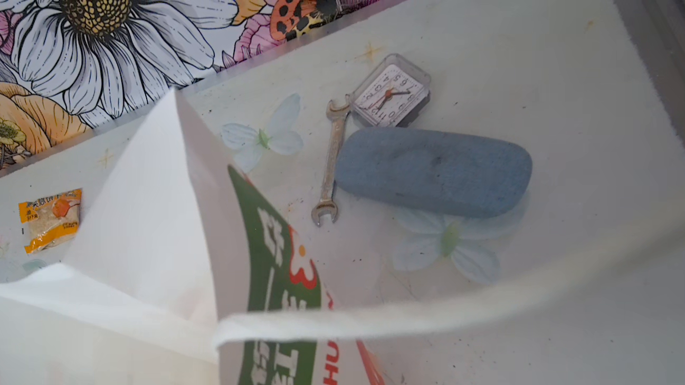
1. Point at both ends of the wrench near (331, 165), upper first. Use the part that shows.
(342, 95) and (322, 226)
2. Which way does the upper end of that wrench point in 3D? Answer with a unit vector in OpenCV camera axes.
x=0.08, y=-0.81, z=0.58
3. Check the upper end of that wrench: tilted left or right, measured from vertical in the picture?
Right
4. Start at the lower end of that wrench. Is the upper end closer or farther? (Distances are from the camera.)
Farther
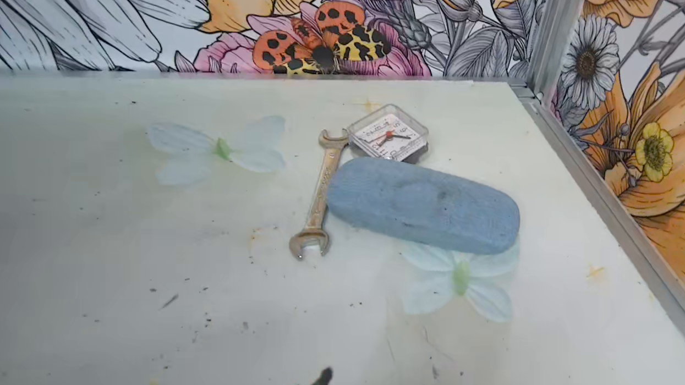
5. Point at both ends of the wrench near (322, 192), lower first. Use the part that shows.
(305, 260) and (338, 127)
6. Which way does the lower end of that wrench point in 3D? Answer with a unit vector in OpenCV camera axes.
x=-0.13, y=0.69, z=-0.72
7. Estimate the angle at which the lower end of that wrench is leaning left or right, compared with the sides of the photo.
14 degrees left
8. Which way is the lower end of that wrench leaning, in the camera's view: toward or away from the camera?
Toward
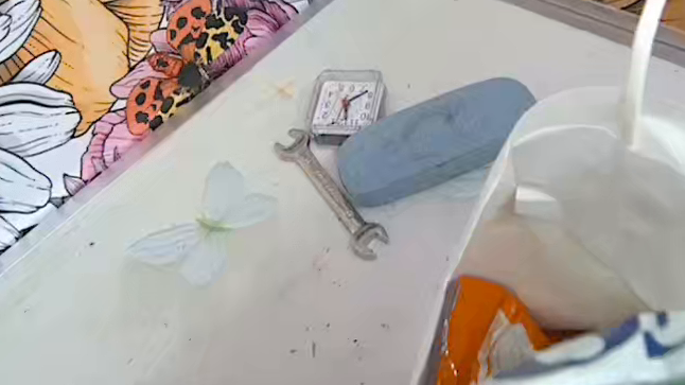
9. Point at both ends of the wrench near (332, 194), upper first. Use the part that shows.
(286, 134) and (378, 254)
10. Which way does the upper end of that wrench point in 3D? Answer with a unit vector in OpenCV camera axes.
x=-0.48, y=-0.57, z=0.67
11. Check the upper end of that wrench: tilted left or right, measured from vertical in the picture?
Left
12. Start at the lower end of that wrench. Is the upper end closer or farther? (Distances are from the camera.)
Farther
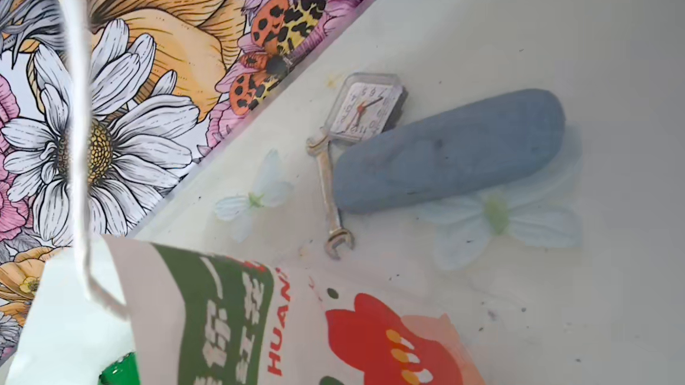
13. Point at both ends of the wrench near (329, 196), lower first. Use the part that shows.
(341, 258) and (316, 131)
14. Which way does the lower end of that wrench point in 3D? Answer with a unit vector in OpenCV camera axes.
x=0.20, y=0.76, z=-0.62
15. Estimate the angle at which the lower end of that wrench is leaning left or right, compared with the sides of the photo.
11 degrees right
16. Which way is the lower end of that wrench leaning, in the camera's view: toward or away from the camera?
Toward
